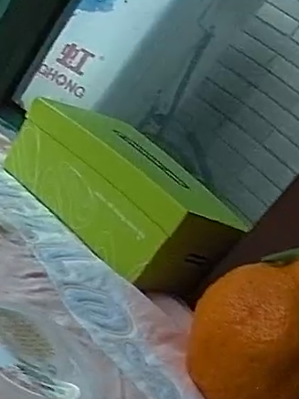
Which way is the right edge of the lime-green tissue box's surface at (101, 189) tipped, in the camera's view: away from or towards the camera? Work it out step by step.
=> Normal (right, down, forward): x=-0.55, y=-0.17, z=-0.82
Result: towards
